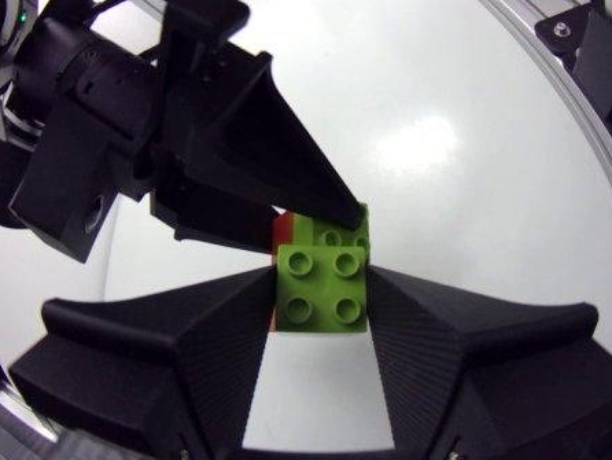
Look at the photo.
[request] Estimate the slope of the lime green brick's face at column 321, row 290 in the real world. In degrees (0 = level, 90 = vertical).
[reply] 37 degrees.
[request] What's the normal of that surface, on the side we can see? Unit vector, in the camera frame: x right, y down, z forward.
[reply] (-0.03, -0.26, -0.96)
